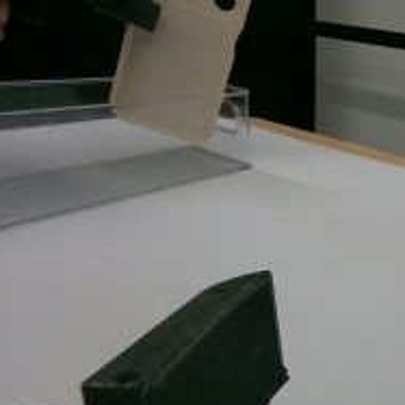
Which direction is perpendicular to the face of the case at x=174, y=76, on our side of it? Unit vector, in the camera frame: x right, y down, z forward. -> (-0.30, 0.11, -0.95)
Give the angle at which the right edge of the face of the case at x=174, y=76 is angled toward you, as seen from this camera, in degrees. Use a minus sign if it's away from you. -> 19
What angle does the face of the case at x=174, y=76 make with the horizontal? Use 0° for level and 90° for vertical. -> 74 deg
